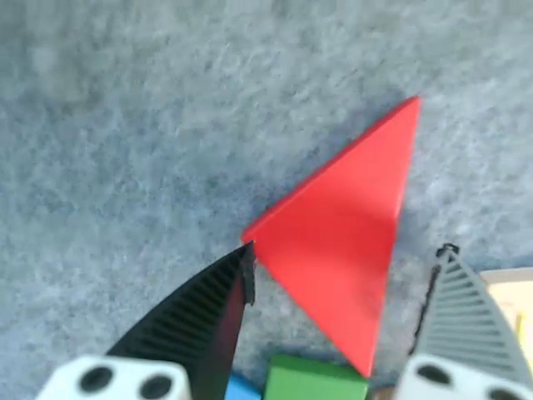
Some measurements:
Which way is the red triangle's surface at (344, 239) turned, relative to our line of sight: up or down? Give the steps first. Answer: Normal (right, down, forward): [-0.10, 0.26, -0.96]
Result: down
